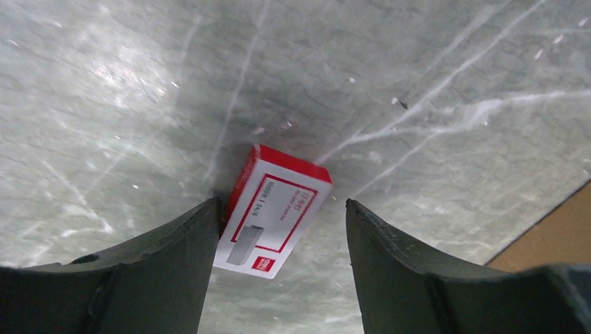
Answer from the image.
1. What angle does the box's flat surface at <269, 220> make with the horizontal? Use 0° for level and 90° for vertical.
2°
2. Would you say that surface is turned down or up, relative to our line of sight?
down
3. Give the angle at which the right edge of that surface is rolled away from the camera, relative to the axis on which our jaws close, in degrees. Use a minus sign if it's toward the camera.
8
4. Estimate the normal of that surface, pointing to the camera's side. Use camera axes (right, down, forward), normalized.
(0.13, 0.50, -0.86)
